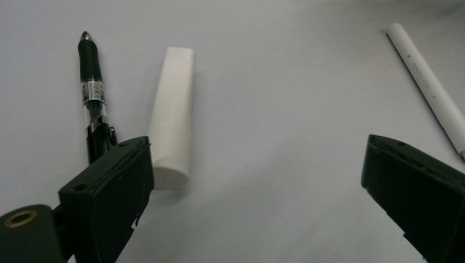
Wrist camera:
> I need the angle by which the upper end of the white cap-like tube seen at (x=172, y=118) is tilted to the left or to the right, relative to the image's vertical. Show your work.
Ends: upper (x=177, y=46); lower (x=167, y=189)
Result: 4 degrees to the right
